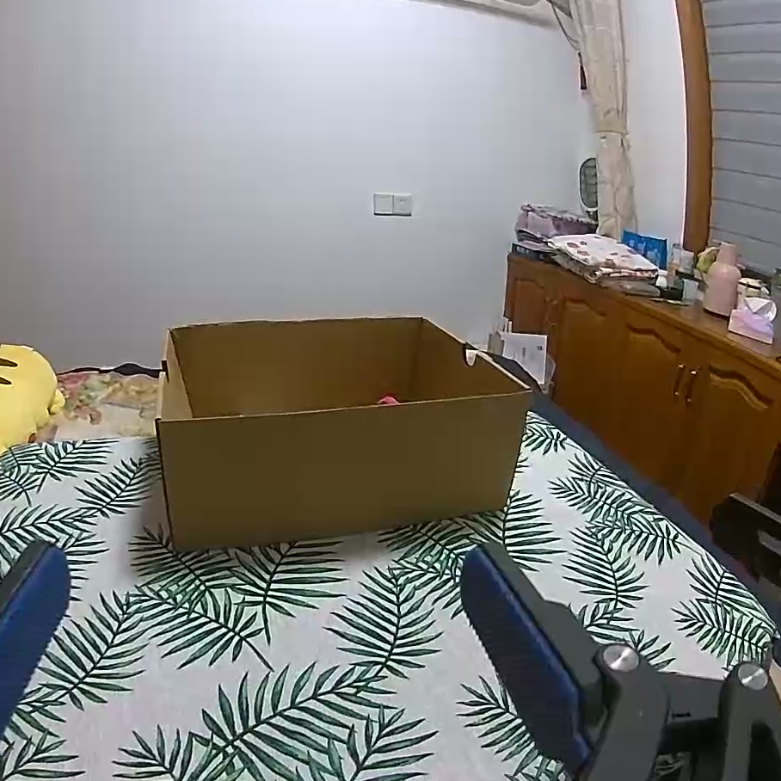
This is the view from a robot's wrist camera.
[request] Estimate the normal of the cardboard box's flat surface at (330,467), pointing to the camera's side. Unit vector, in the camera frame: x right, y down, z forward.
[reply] [0.35, 0.43, -0.83]
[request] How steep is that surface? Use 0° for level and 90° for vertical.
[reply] 86 degrees.
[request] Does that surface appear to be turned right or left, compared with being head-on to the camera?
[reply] Right.
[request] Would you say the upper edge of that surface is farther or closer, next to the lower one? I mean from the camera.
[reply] Closer.
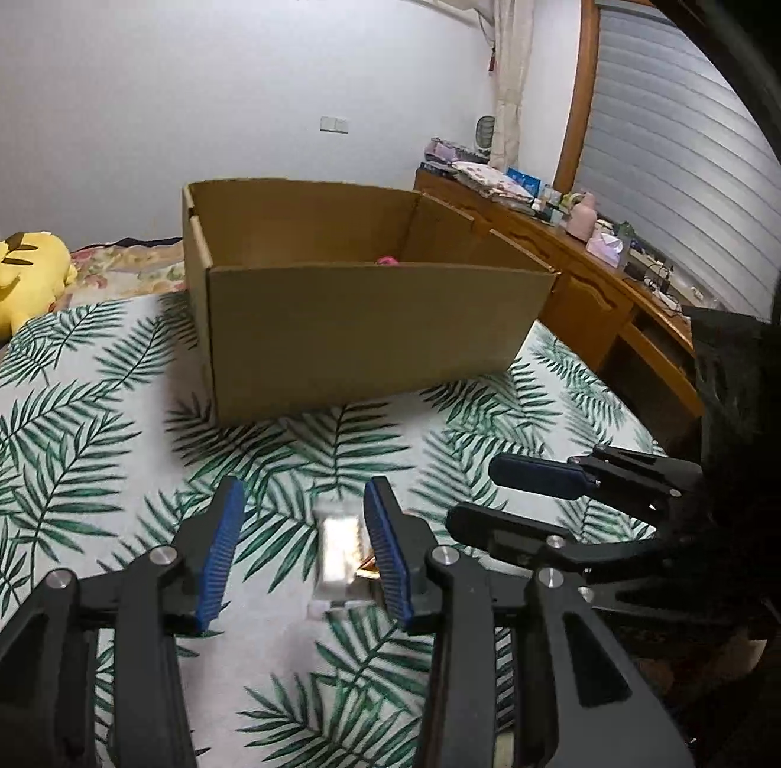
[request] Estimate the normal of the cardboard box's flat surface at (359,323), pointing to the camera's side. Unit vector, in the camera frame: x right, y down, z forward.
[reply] [0.47, 0.70, -0.54]
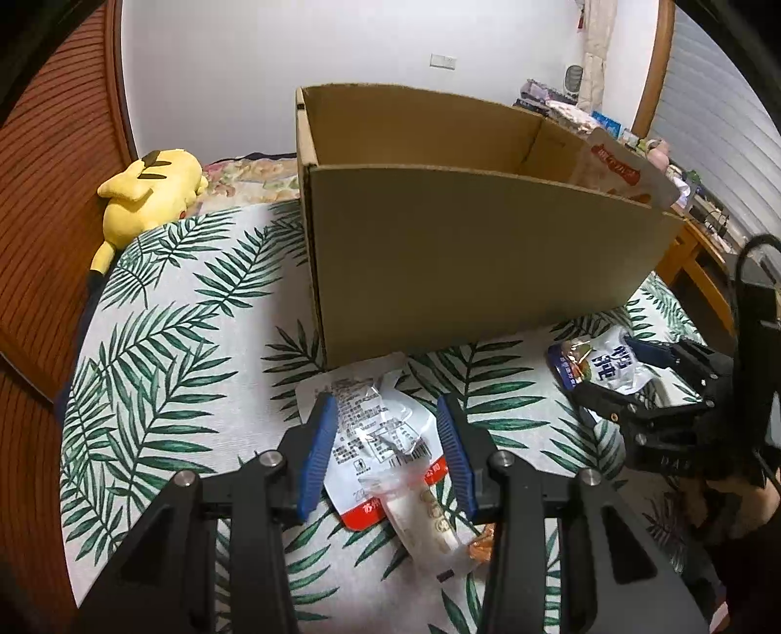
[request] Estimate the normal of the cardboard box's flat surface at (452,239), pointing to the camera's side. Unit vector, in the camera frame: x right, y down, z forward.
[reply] [0.26, 0.79, -0.55]
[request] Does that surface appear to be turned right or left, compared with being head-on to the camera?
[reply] Right.
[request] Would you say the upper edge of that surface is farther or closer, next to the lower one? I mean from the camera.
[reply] Closer.
